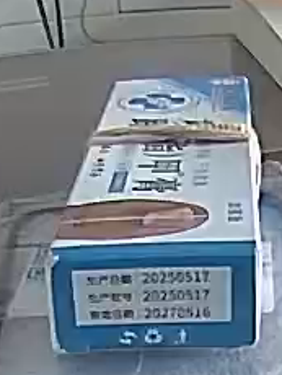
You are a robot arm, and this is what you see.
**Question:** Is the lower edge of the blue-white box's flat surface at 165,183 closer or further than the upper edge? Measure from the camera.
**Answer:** Closer.

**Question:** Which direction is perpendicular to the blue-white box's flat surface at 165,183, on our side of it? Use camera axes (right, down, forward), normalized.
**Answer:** x=-0.06, y=-0.93, z=-0.35

